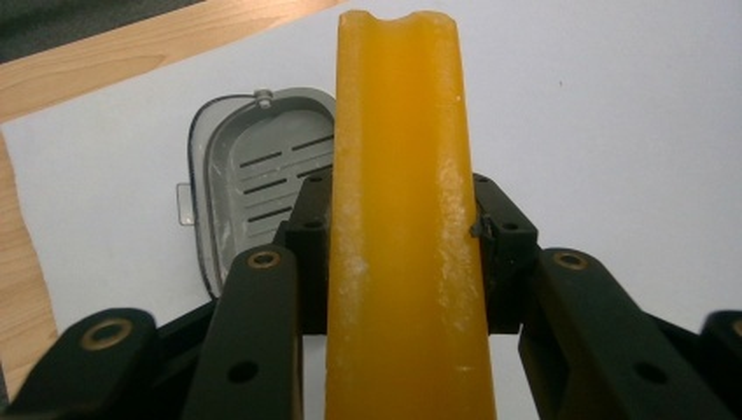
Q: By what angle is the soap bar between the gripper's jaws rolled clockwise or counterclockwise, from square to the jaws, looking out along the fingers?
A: CCW by 1°
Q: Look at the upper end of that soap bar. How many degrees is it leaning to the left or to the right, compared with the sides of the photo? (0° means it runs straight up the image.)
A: Left by 3°
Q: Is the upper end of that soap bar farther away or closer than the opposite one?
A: Farther away
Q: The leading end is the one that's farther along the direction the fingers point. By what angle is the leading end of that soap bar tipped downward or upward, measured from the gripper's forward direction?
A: Up by 53°
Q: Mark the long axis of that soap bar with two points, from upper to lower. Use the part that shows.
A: (393, 7) and (413, 419)
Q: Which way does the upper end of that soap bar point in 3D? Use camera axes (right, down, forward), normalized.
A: (-0.02, -0.94, 0.33)
